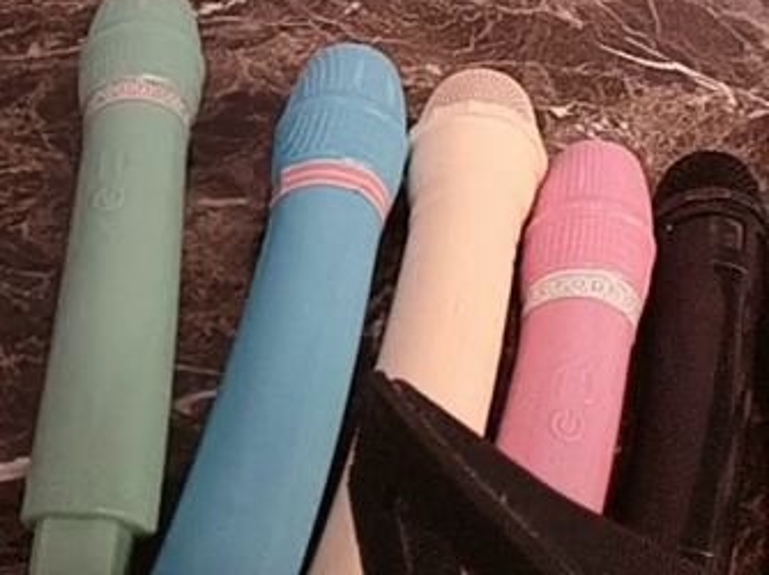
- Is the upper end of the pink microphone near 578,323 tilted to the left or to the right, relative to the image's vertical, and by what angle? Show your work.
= Ends: upper 592,141; lower 545,505
Result: 7° right.
